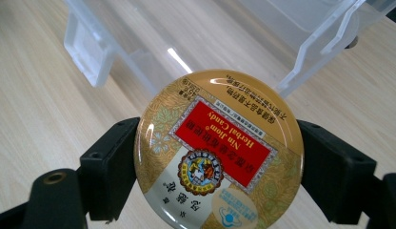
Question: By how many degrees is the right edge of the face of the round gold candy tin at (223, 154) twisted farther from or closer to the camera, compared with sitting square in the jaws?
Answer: closer to the camera by 3 deg

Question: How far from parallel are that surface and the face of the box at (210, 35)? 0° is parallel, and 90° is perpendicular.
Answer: 10 deg

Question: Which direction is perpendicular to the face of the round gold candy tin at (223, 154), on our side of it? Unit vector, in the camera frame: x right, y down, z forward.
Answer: x=-0.03, y=-0.19, z=-0.98

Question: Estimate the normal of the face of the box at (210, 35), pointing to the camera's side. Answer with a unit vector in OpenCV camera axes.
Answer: x=0.05, y=-0.33, z=-0.94

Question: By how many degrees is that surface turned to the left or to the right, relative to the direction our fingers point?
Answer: to the right by 2 deg

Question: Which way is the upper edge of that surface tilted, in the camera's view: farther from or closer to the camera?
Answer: farther from the camera

